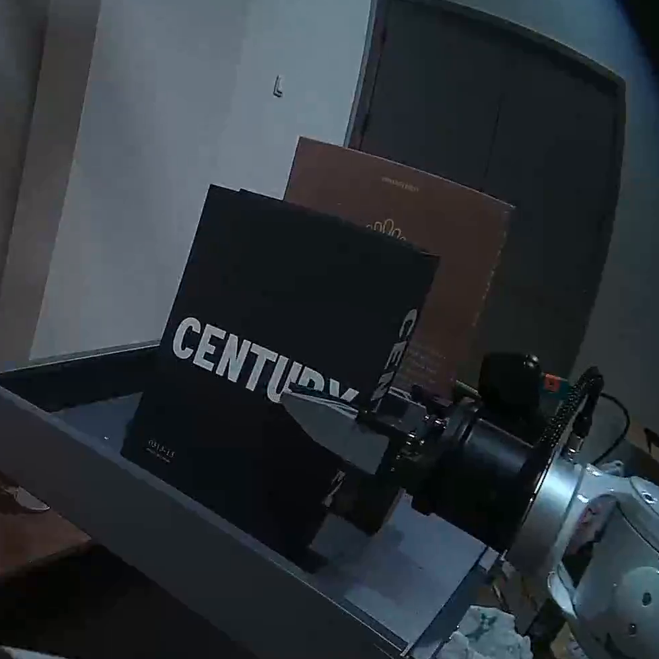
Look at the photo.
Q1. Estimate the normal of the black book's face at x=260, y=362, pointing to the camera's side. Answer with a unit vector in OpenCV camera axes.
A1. [-0.38, 0.06, -0.92]

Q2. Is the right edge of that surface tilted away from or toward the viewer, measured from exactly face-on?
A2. Toward.

